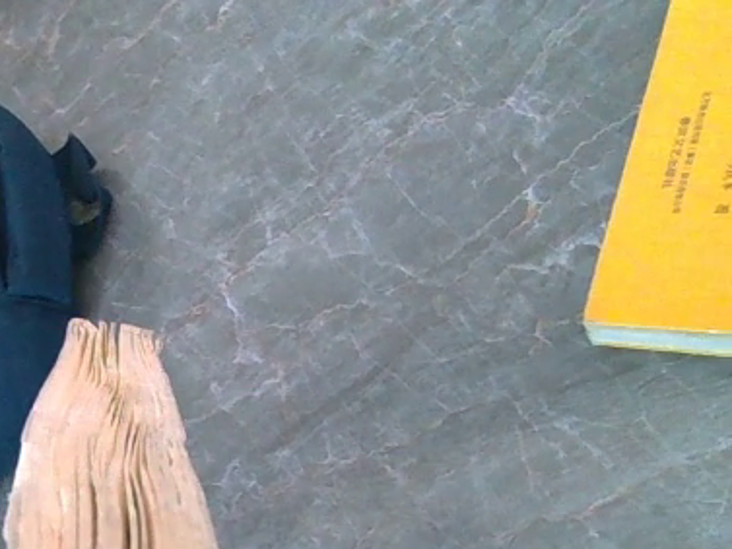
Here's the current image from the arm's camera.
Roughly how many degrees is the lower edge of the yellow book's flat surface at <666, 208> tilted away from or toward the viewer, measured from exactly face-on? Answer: Toward by 31 deg
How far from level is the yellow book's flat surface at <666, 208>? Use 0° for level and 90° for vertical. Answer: 5 deg
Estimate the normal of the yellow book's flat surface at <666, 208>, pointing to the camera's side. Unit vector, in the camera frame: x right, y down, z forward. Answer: (-0.29, -0.47, -0.84)
